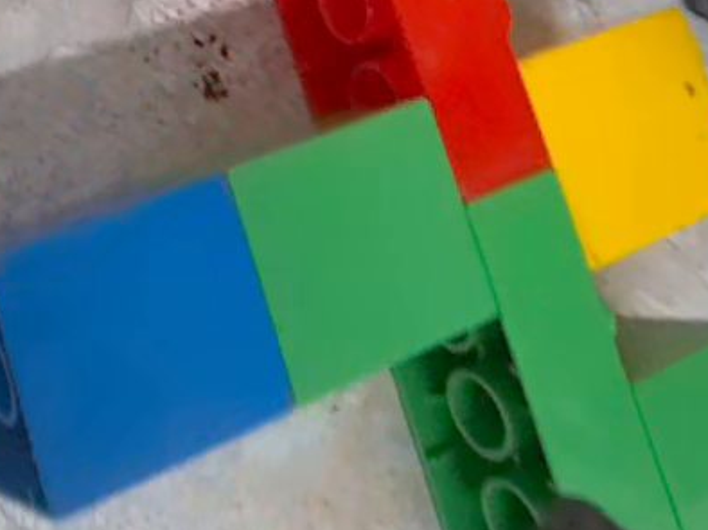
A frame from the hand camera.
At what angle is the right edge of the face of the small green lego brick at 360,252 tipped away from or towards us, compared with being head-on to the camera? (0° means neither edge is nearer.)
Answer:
away from us by 37 degrees
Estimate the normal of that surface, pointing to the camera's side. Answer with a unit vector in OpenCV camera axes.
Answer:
(0.60, 0.00, -0.80)
